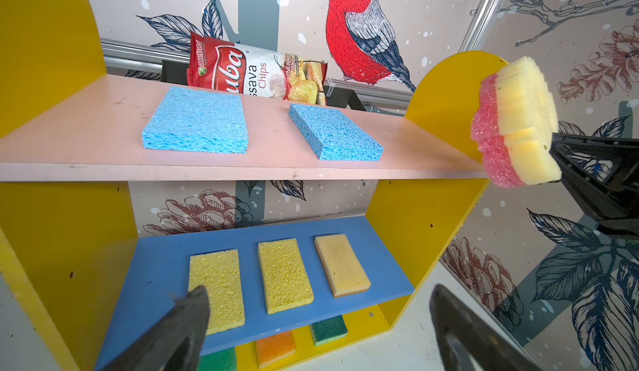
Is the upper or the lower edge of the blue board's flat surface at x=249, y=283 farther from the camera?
upper
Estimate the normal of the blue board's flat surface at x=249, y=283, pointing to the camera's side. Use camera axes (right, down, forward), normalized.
x=0.22, y=-0.82, z=-0.54
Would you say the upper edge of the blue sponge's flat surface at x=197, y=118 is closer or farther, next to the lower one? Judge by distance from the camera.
farther
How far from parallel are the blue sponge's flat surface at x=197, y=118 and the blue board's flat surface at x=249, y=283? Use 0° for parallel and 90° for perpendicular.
2°
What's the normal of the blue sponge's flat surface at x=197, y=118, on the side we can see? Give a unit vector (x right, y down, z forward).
x=0.24, y=-0.81, z=-0.54
